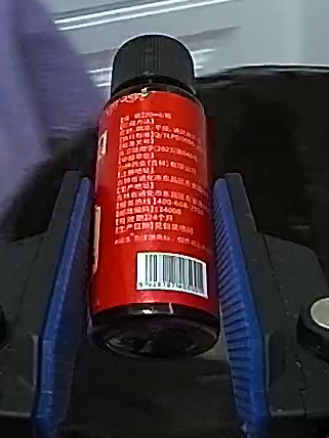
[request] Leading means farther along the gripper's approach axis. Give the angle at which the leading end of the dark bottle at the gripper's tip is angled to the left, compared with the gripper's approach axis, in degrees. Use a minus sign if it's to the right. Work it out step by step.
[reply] Ends: upper x=149, y=35; lower x=155, y=357
Axis, lower to upper (right, down, forward): [-0.03, -0.86, 0.50]
Fingers: [-0.01, -0.52, 0.85]
Result: 1
